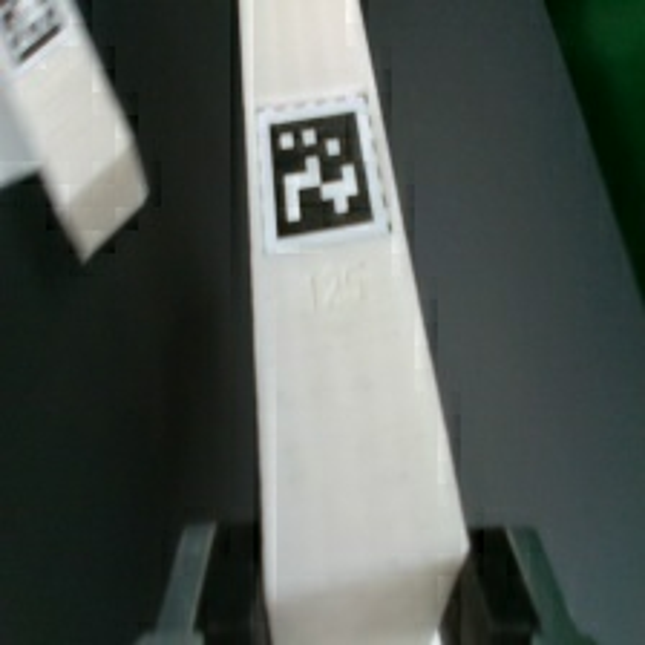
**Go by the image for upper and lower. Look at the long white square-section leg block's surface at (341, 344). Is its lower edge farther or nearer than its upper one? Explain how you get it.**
Normal (right, down, forward): [0.01, -0.55, -0.84]
Result: nearer

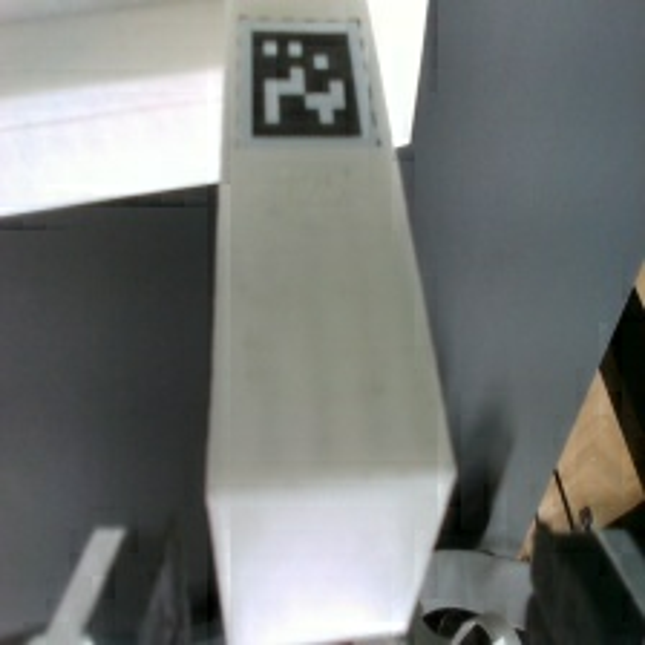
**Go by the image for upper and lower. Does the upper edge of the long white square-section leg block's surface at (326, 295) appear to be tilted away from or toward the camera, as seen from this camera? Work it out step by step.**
Normal (right, down, forward): [0.06, -0.64, -0.77]
Result: away from the camera

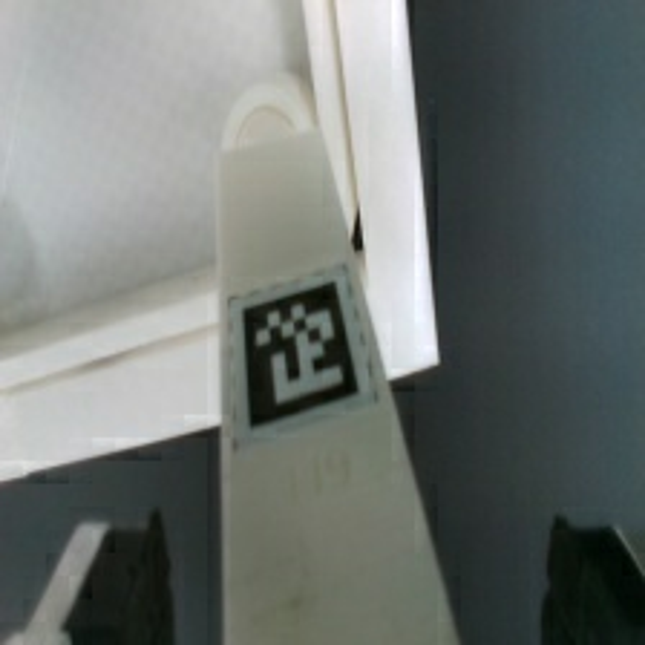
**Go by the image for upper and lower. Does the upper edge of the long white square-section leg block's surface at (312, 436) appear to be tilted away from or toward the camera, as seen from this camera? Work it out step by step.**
Normal (right, down, forward): [-0.10, -0.77, -0.63]
Result: away from the camera

